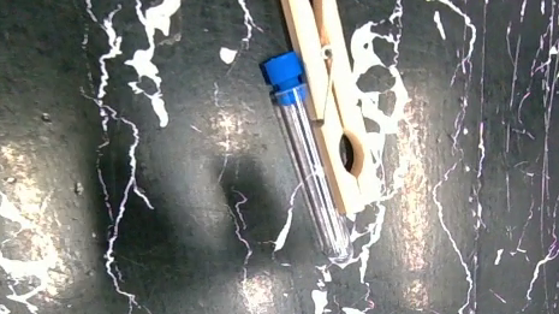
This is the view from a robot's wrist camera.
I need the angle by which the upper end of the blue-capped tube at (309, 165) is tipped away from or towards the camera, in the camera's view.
Towards by 16 degrees.
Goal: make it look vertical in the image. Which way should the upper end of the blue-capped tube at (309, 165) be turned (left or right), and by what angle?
Turn it right by 18 degrees.
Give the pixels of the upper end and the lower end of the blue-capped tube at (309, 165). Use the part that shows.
(275, 57) and (340, 263)
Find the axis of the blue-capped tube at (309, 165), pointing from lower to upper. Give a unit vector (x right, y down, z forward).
[-0.32, -0.92, -0.22]
